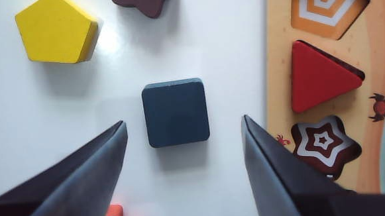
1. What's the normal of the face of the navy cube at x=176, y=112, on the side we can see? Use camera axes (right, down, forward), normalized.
x=0.03, y=0.28, z=-0.96
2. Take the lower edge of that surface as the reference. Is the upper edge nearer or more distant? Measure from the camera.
nearer
